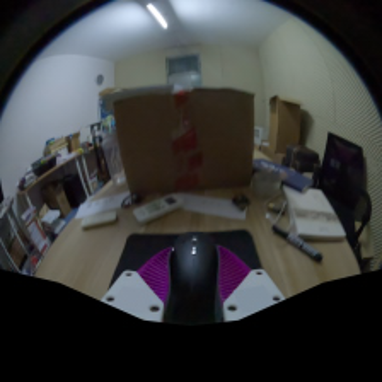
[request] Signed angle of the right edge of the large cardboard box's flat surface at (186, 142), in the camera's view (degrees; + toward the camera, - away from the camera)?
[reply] -2
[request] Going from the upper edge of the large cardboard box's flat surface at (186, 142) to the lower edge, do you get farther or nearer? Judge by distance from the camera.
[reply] Farther.
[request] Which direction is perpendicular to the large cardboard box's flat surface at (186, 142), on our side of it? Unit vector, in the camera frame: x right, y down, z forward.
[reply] [0.06, 0.48, -0.87]
